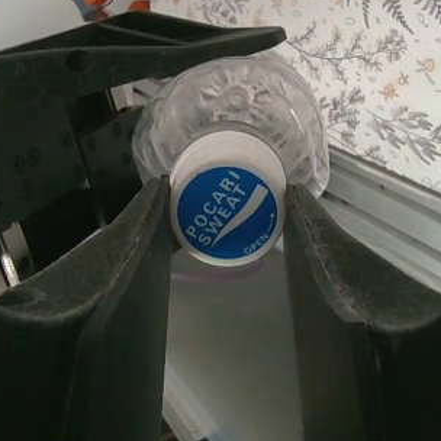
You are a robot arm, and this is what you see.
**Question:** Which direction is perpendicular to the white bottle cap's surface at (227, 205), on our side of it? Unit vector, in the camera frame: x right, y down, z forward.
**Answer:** x=-0.03, y=0.40, z=-0.92

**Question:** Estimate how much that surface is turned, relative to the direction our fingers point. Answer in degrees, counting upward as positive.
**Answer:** 36

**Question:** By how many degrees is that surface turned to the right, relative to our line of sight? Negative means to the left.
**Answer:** -1

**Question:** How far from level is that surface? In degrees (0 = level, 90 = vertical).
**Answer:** 56 deg

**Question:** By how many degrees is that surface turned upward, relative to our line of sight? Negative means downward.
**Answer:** -22

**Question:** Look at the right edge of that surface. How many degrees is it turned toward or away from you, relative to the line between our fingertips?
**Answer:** 0 deg

